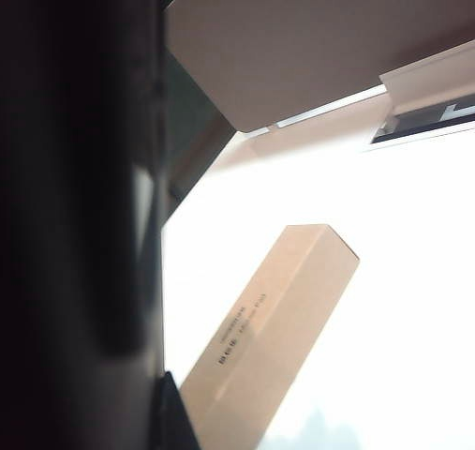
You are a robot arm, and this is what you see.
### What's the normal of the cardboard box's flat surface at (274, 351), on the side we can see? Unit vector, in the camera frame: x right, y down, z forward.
[0.55, -0.06, -0.83]

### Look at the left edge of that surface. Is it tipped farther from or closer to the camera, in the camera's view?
Closer

